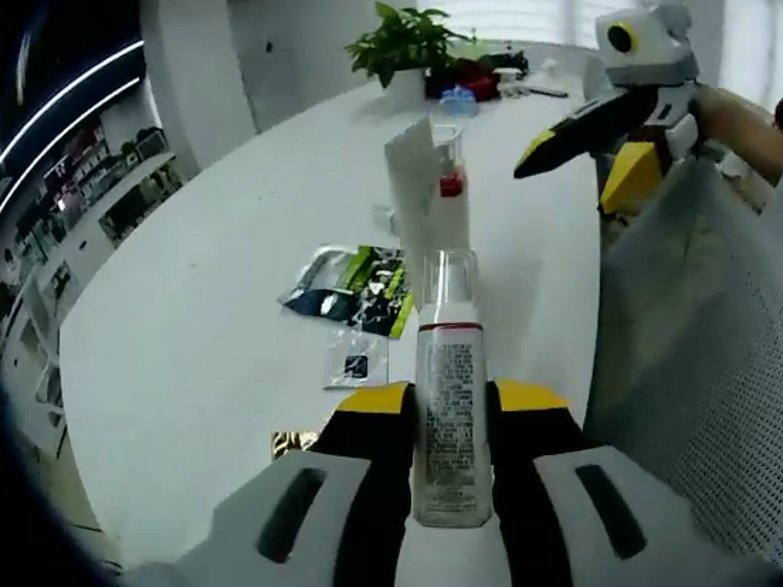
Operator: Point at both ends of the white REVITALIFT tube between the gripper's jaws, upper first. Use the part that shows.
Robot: (449, 251) and (453, 527)
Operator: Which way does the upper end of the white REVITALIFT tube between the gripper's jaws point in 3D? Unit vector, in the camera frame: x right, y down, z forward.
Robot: (0.09, -0.87, 0.48)
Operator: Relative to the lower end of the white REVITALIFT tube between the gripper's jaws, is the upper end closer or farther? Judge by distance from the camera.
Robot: Farther.
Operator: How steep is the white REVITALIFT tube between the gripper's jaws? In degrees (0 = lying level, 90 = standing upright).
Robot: 11°.
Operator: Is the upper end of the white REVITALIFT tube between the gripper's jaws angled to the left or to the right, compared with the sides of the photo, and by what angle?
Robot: To the left by 1°.
